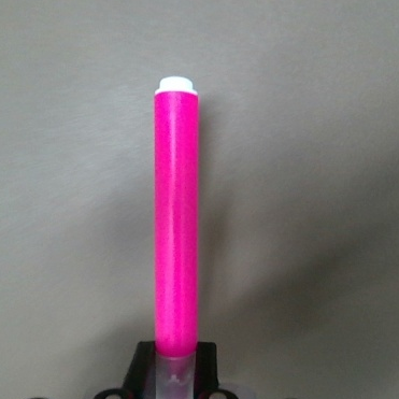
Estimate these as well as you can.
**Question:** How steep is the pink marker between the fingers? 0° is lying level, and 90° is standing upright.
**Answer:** 3°

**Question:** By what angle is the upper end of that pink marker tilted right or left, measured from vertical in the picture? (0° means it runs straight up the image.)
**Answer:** left by 1°

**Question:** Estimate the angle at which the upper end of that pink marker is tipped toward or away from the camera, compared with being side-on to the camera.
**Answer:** toward the camera by 12°

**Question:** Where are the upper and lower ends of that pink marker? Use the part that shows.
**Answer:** (174,76) and (177,356)

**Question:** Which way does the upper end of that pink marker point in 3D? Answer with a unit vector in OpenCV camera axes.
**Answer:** x=0.00, y=-0.99, z=-0.15

